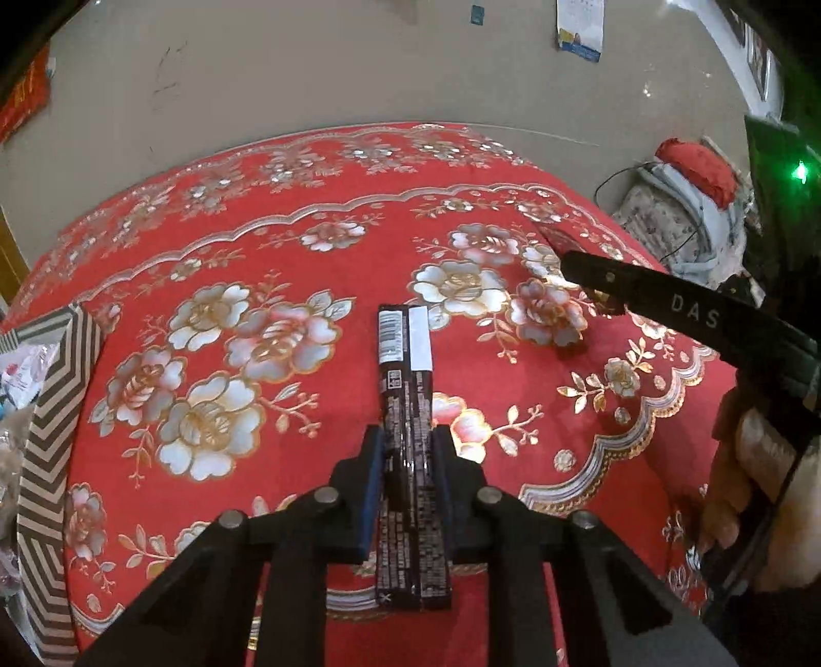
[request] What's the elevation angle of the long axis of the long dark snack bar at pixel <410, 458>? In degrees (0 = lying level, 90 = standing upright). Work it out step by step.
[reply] Ends: upper <403, 304>; lower <416, 610>
Axis, lower to upper (right, down, forward): x=-0.04, y=-0.77, z=0.64
Up: x=0.08, y=-0.64, z=-0.77
Result: 0°
